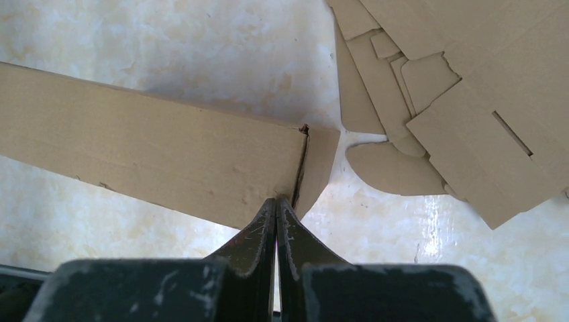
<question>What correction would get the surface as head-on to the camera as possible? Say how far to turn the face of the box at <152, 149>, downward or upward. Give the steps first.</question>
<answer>Normal (right, down, forward): (-0.24, 0.05, -0.97)
Result: turn it 1° upward</answer>
